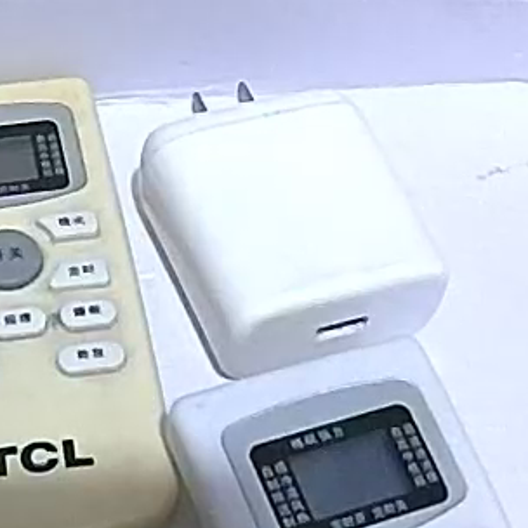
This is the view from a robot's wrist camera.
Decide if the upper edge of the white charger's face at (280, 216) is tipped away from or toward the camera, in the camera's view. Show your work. Normal (right, down, forward): [0.15, -0.53, -0.83]
Result: Away.
